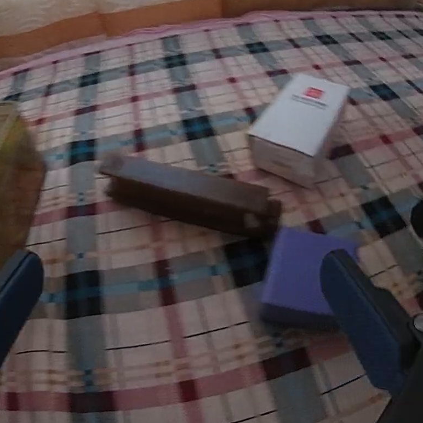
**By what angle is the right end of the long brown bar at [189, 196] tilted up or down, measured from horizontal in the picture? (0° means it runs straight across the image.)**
down by 15°

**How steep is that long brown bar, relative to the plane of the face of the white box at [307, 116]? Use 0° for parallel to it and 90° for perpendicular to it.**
1°

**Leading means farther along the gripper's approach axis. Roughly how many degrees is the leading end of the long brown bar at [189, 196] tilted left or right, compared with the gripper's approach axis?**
left by 66°

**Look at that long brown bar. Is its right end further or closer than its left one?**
closer

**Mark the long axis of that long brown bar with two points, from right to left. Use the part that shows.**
[280, 220] and [98, 170]

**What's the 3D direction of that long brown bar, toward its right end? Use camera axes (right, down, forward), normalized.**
x=0.94, y=0.26, z=-0.23

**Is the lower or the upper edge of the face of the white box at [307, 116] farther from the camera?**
upper

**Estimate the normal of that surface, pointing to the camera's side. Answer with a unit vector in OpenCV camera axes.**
x=-0.06, y=-0.57, z=-0.82

